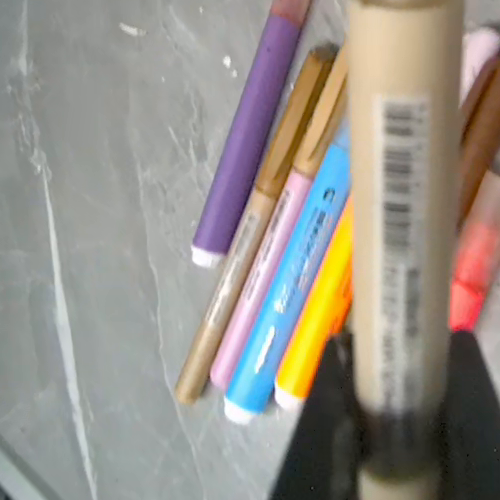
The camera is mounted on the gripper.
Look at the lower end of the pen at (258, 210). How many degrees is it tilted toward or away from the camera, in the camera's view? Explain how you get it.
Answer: Ends: lower (183, 403); upper (322, 47)
Axis, upper to lower (right, down, forward): (-0.36, 0.88, 0.32)
Result: 17 deg away
